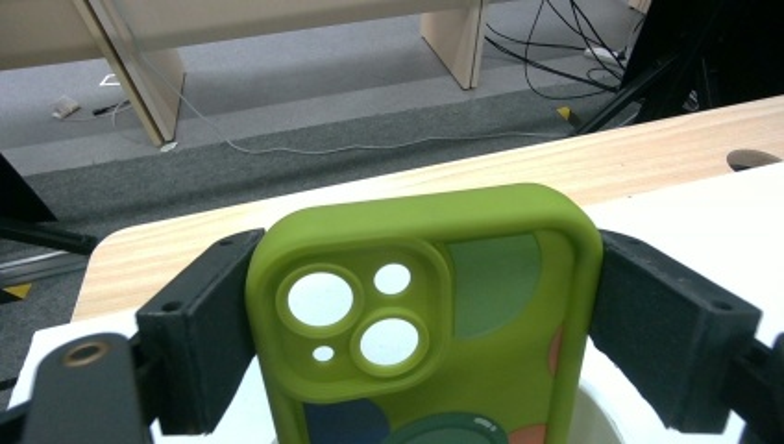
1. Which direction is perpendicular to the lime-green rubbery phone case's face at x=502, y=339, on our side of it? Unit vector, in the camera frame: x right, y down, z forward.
[0.11, 0.35, -0.93]
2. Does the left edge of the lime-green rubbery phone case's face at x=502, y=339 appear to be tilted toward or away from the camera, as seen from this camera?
Toward the camera.
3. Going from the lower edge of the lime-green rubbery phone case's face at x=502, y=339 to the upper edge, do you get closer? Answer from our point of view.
Yes.
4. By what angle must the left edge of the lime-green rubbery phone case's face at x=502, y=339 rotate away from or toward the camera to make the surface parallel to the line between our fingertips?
Turn it away from the camera by 6 degrees.
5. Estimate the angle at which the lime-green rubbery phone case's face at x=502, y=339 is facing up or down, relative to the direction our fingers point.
Down by 3 degrees.
